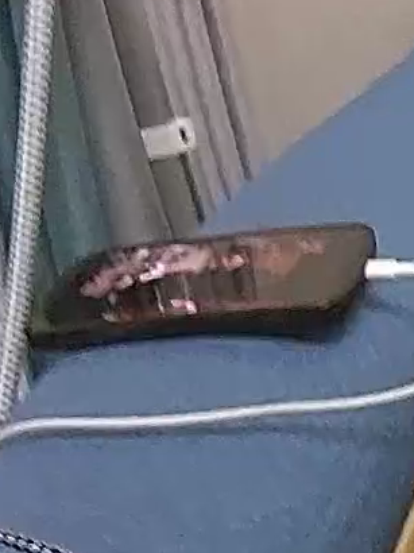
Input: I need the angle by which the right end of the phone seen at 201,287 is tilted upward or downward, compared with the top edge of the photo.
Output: Upward by 6°.
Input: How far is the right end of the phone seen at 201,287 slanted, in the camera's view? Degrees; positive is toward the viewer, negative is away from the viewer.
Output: 22
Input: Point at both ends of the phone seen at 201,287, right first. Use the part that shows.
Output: 377,270 and 28,310
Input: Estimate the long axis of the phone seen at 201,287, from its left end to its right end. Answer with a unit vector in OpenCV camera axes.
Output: x=0.93, y=-0.08, z=-0.37
